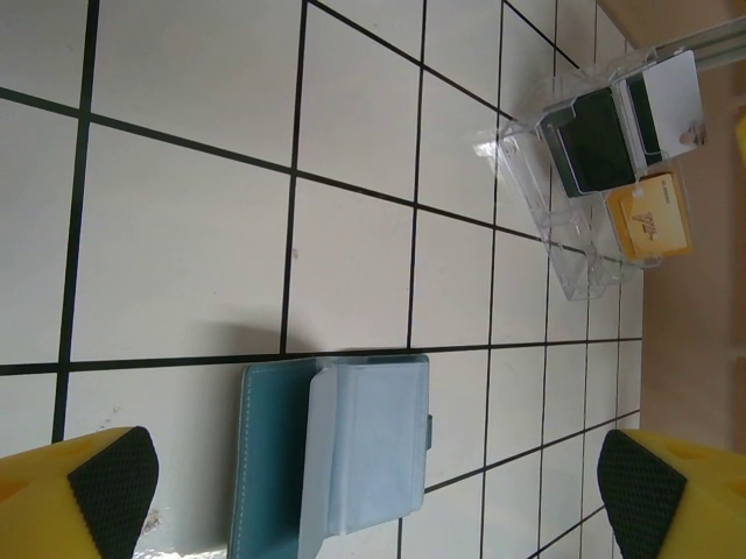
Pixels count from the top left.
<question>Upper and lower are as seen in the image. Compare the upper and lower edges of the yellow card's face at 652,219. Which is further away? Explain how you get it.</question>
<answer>Normal (right, down, forward): x=-0.29, y=0.64, z=-0.72
Result: The lower edge.</answer>
